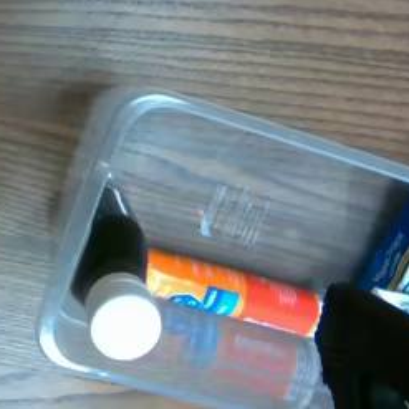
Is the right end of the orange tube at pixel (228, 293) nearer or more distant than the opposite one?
More distant
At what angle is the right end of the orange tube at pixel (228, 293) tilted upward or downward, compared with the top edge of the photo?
Down by 15°
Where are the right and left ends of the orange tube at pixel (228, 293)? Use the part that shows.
(319, 317) and (145, 271)
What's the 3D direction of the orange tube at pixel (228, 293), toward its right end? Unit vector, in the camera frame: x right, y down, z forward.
[0.89, 0.24, 0.39]
